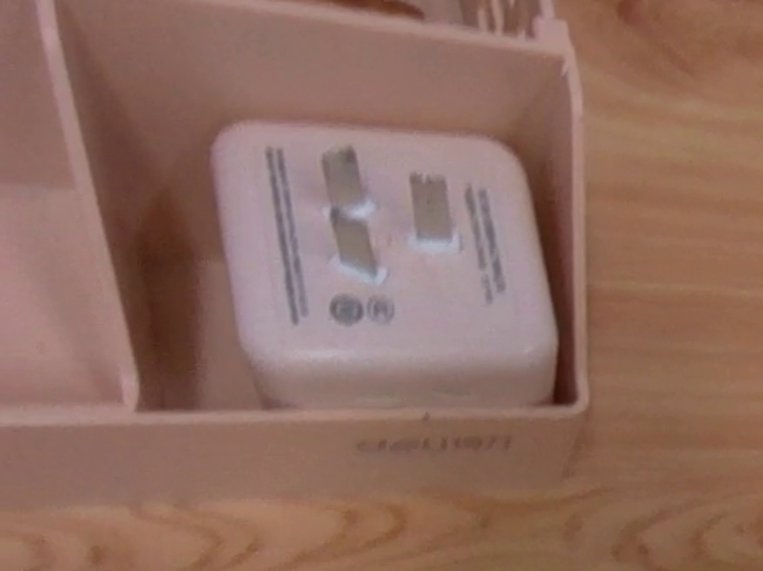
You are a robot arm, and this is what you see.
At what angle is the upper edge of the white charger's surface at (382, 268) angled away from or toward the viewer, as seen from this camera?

26° away from the viewer

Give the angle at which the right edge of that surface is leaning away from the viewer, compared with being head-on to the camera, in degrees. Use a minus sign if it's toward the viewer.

0

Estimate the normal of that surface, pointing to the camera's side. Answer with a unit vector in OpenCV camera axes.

(0.00, -0.43, -0.90)

